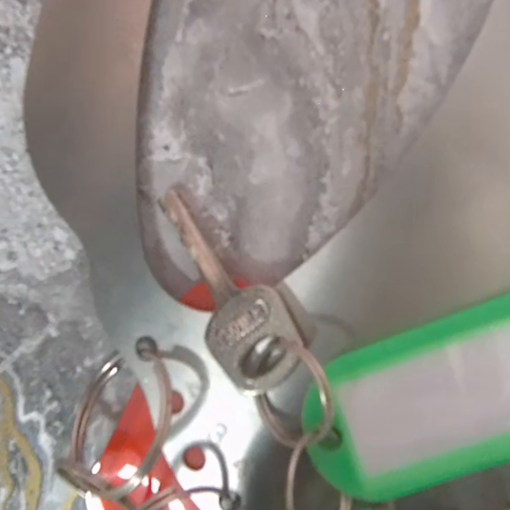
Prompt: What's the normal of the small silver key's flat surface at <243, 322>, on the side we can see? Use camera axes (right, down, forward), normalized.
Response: (-0.21, 0.11, -0.97)

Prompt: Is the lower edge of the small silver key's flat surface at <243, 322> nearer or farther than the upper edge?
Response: farther

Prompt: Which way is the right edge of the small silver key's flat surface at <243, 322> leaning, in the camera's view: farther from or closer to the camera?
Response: closer to the camera

